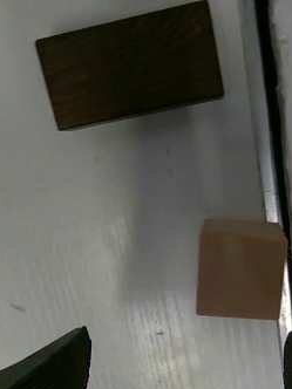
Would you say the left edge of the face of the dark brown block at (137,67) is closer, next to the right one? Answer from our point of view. no
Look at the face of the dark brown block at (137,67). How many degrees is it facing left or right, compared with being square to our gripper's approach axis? 3° left
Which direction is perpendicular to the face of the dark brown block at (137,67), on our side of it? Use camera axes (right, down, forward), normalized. [-0.17, 0.13, -0.98]
